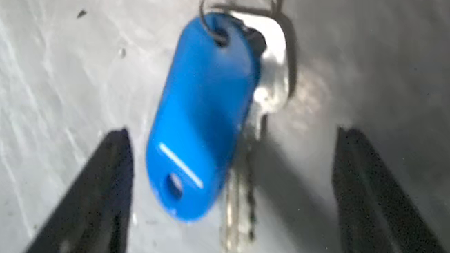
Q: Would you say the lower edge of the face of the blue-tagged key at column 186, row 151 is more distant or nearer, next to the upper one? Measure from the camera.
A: More distant.
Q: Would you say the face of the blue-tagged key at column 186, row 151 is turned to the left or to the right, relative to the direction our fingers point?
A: To the left.
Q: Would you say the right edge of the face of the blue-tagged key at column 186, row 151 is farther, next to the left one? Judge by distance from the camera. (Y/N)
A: N
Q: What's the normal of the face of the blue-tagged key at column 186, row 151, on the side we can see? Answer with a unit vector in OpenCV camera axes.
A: (-0.52, 0.42, -0.74)
